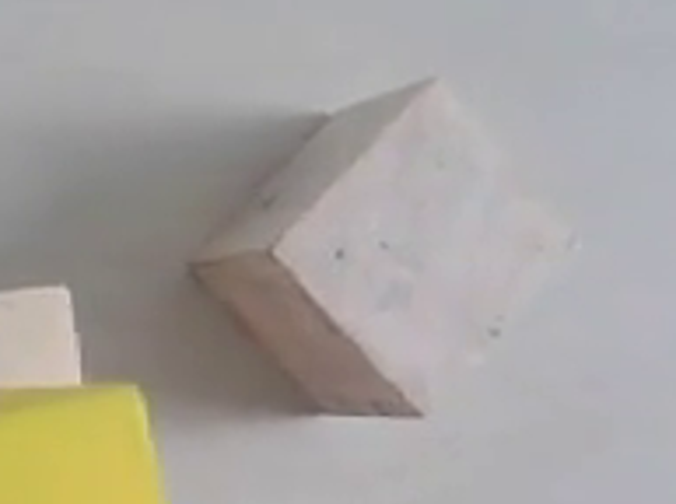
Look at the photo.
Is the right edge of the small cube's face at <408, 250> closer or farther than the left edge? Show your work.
Normal (right, down, forward): [0.39, -0.08, -0.92]
Result: farther
